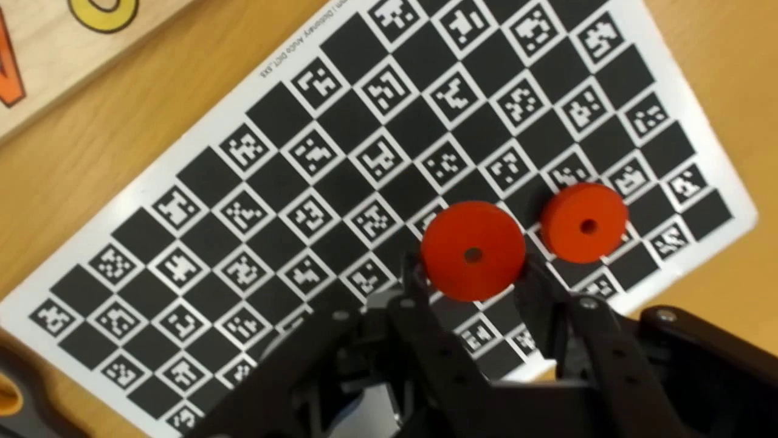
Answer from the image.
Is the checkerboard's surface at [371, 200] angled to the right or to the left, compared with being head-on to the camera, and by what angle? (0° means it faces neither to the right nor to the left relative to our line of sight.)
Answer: Right by 2°.
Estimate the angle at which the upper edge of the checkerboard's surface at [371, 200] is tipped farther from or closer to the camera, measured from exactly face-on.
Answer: Closer by 16°.
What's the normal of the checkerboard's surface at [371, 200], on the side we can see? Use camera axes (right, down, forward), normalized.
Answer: x=0.07, y=0.31, z=-0.95
